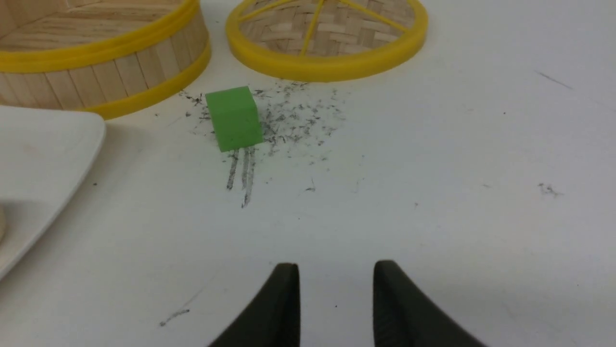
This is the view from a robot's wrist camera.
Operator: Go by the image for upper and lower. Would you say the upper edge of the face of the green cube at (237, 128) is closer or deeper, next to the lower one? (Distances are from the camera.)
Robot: closer
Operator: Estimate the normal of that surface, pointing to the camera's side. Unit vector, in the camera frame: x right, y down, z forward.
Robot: x=0.25, y=0.56, z=-0.79
